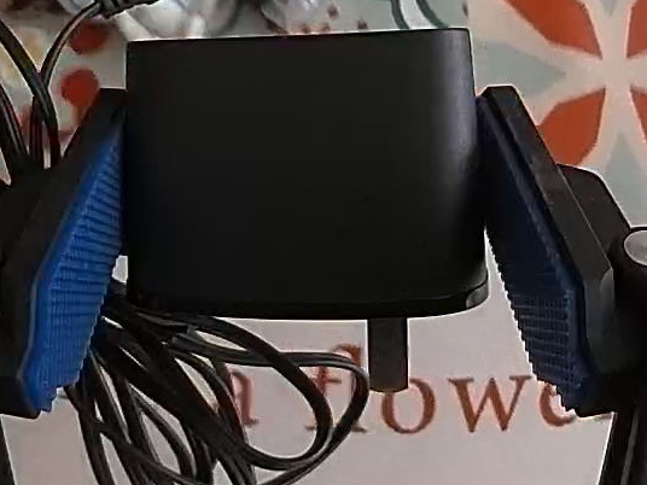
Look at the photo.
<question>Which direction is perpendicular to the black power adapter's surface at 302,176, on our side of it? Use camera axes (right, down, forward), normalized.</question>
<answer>x=-0.04, y=0.06, z=-1.00</answer>
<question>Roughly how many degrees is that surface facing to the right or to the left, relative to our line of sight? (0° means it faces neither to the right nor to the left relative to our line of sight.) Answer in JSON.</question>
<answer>{"direction": "left", "degrees": 4}</answer>
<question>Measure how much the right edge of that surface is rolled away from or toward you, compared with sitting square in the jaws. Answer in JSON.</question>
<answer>{"direction": "toward", "degrees": 4}</answer>
